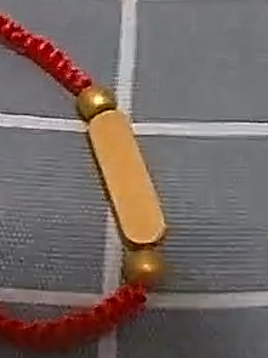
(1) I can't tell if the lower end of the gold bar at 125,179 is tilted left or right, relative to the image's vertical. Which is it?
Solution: right
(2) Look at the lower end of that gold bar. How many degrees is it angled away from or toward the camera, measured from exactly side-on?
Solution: 19° toward
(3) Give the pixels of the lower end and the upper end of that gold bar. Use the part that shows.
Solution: 147,247 and 102,111
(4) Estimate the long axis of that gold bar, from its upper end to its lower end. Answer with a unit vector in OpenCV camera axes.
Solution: (0.31, 0.90, -0.32)
